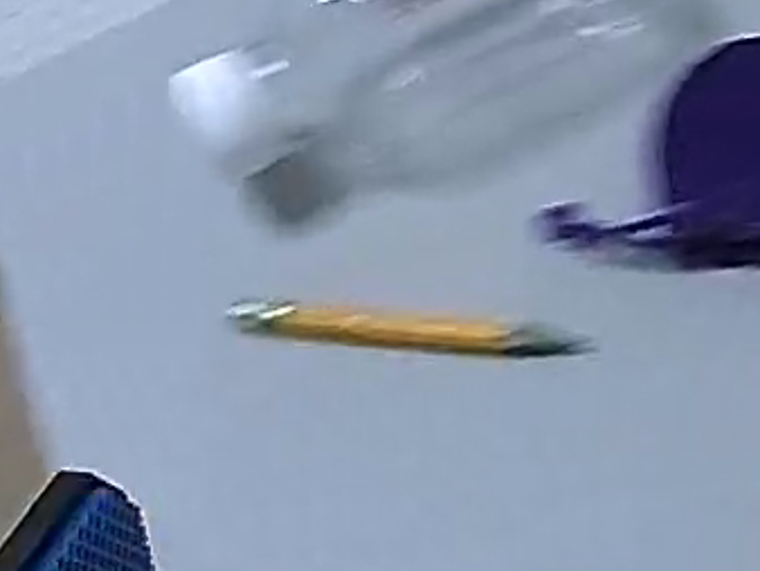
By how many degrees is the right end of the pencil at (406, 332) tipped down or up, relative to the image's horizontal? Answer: down by 5 degrees
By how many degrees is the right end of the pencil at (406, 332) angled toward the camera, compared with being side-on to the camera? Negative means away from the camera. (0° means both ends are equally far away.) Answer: 22
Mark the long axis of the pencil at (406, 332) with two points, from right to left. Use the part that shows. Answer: (583, 345) and (230, 316)
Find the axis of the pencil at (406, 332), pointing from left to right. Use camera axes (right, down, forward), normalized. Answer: x=0.92, y=0.06, z=-0.39
